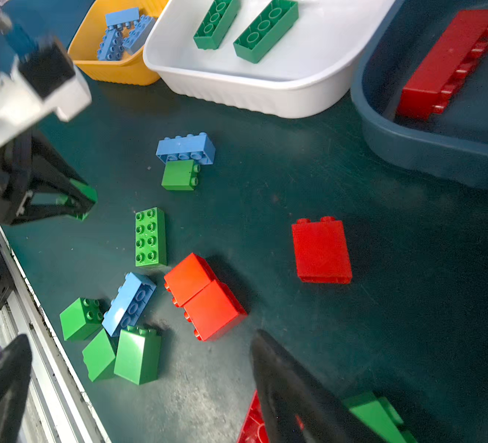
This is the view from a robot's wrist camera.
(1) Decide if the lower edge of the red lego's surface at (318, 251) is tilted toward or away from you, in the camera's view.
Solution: Toward
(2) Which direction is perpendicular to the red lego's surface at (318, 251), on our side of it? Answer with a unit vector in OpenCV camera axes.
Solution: (-0.27, -0.26, -0.93)
